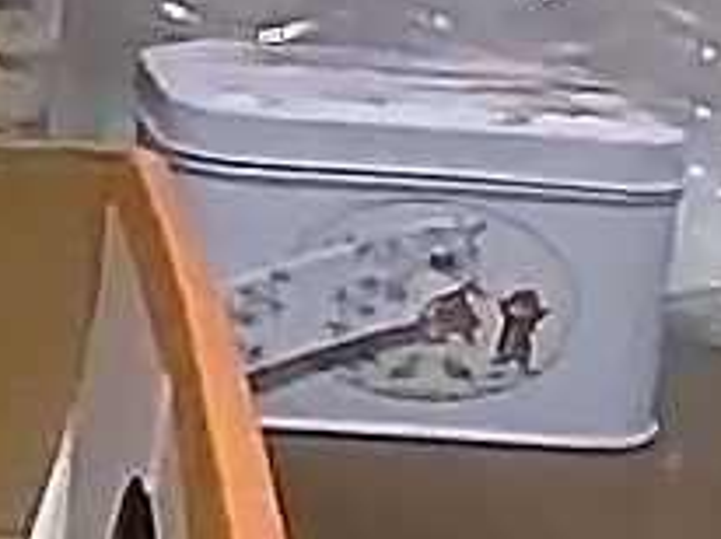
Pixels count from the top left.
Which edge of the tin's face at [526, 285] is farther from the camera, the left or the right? the right edge
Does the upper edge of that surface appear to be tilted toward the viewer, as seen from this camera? yes
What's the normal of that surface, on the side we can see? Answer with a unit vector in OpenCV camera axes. [0.23, 0.22, -0.95]
